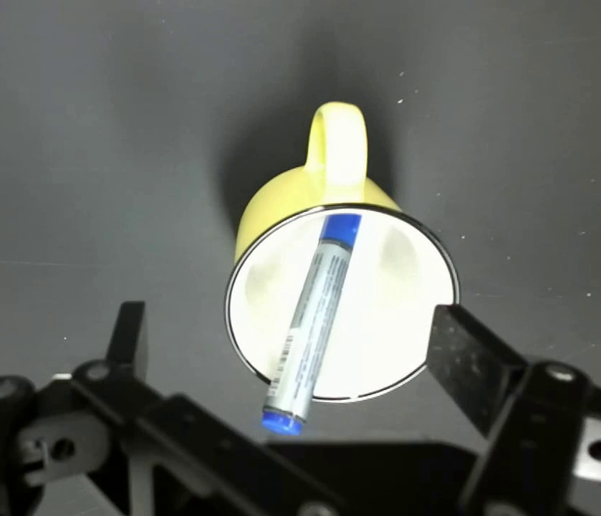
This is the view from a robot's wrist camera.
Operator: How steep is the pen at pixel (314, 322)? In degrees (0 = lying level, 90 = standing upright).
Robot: 31 degrees
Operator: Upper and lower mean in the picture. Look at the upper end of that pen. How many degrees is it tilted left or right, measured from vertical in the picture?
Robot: 18 degrees right
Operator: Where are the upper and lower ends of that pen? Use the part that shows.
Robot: (348, 212) and (278, 434)
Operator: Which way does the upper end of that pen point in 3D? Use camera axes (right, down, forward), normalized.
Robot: [0.30, -0.94, 0.16]
